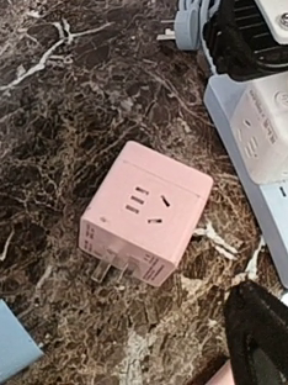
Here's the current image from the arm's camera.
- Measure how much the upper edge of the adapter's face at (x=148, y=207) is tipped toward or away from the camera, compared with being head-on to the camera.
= 23° away
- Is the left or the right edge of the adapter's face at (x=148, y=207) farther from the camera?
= right
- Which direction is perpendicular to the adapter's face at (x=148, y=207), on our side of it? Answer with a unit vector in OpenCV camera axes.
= (0.14, -0.42, -0.90)
